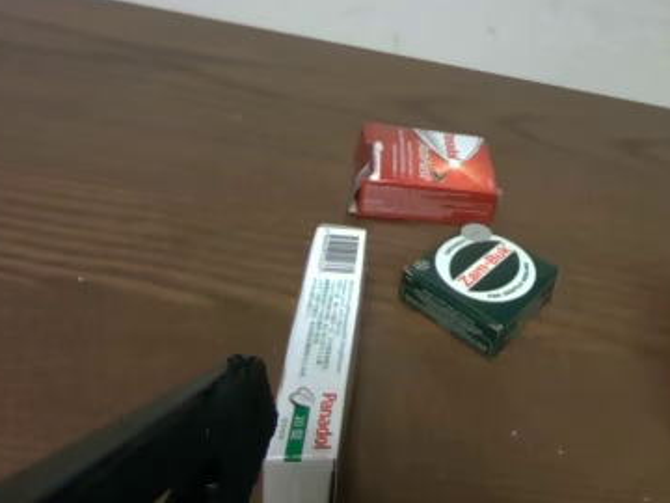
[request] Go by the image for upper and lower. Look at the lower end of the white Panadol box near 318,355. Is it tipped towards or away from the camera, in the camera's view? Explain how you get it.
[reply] Ends: lower 296,502; upper 338,226
Axis, upper to lower (right, down, forward): (-0.08, 0.64, -0.76)
Result: Towards
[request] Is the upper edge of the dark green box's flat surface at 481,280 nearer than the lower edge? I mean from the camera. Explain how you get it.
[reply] Normal (right, down, forward): (0.01, -0.74, -0.67)
Result: No
